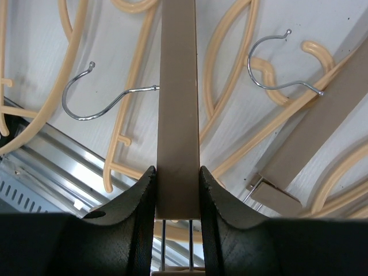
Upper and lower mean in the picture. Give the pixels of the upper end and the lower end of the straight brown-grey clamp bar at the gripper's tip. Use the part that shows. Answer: (177,0) and (180,219)
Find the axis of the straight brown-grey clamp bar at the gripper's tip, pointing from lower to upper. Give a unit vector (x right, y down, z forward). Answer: (-0.02, -0.97, 0.24)
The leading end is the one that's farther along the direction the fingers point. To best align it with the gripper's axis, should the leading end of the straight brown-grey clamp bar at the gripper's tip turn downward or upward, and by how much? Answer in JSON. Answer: {"turn": "down", "degrees": 27}
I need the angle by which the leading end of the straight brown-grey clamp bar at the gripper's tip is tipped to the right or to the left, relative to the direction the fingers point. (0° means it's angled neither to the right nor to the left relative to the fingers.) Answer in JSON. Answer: {"direction": "left", "degrees": 1}
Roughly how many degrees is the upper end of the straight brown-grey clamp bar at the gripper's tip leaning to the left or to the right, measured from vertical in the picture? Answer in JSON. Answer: {"direction": "left", "degrees": 1}
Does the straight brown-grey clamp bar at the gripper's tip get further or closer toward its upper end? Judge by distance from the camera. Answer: Further.
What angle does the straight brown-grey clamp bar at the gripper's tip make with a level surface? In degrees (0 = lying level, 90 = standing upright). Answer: 18 degrees.
